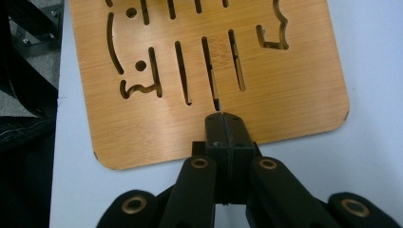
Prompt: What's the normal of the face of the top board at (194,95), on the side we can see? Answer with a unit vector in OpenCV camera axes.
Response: [-0.08, -0.16, -0.98]

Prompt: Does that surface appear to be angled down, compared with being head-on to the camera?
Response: no

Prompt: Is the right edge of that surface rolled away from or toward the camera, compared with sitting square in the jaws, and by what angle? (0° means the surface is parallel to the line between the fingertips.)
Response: 5° toward

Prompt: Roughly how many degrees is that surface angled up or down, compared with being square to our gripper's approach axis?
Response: 27° up

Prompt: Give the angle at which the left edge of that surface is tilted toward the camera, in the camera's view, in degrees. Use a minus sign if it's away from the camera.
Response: -7

